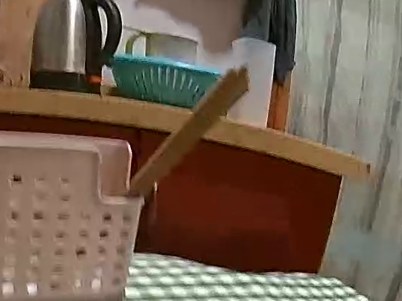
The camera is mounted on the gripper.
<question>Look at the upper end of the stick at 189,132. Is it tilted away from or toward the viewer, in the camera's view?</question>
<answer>toward the viewer</answer>
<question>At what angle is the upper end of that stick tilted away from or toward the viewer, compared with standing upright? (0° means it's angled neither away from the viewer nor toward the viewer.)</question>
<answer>12 deg toward the viewer</answer>
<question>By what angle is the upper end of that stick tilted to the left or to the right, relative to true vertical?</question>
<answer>33 deg to the right</answer>
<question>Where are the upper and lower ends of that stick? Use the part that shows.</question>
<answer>247,69 and 130,196</answer>
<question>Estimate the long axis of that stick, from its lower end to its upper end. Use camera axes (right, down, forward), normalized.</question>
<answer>[0.68, -0.71, -0.20]</answer>
